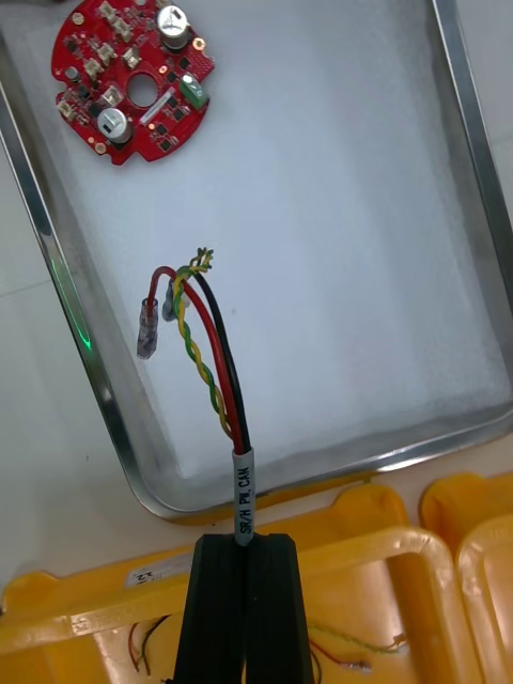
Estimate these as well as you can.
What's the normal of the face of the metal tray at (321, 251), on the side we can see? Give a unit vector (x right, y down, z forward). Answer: (0.00, 0.13, -0.99)
